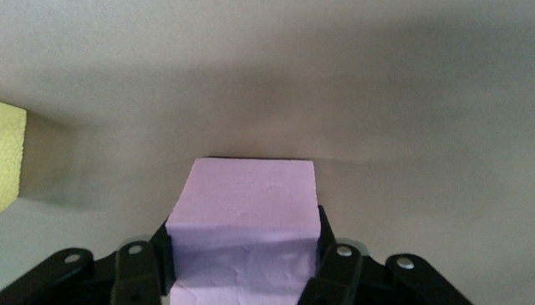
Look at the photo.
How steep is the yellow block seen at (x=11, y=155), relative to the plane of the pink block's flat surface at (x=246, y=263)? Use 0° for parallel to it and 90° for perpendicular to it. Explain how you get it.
Ends: upper (x=14, y=103); lower (x=7, y=209)
Axis, lower to upper (right, down, forward): x=0.31, y=-0.83, z=-0.46
Other normal: x=-0.03, y=0.37, z=-0.93
Result: 6 deg

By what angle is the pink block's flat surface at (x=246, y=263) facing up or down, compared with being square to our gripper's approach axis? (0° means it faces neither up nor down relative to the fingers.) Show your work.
Normal (right, down, forward): x=-0.03, y=0.37, z=-0.93
Fingers: x=0.01, y=-0.22, z=0.97
Result: down by 9 deg

